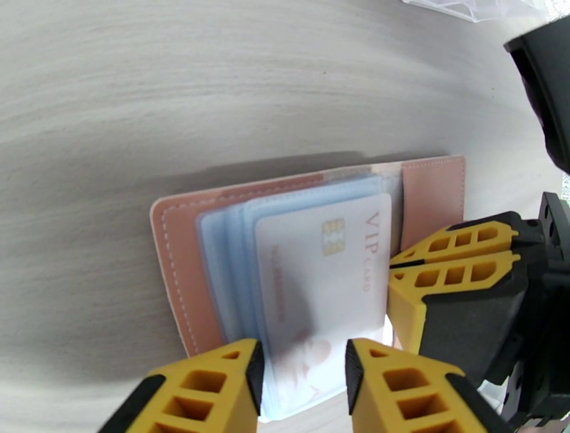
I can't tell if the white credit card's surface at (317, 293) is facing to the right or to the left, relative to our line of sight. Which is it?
right
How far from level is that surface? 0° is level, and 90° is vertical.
2°
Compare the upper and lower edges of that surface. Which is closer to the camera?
upper
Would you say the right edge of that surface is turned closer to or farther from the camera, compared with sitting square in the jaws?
farther
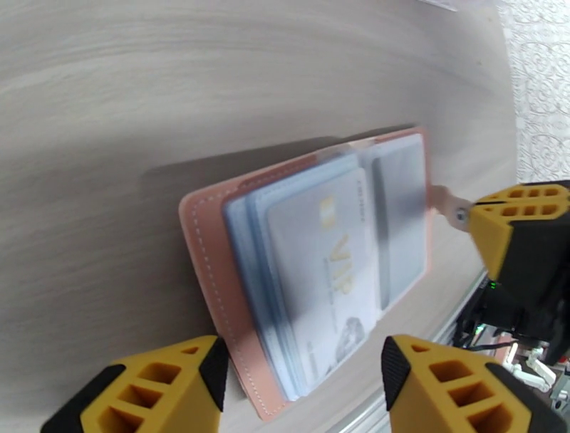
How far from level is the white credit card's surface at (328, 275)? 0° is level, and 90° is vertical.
2°
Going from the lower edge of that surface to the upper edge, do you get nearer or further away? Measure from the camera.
nearer
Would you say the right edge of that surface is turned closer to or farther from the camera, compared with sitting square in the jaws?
farther
